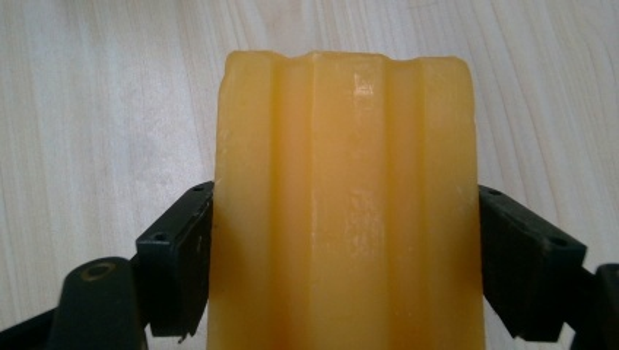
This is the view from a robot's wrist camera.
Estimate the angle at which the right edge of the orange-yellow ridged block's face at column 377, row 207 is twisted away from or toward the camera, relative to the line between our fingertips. 3° away
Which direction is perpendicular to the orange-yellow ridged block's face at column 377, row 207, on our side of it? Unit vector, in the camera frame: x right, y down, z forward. [0.07, -0.10, -0.99]
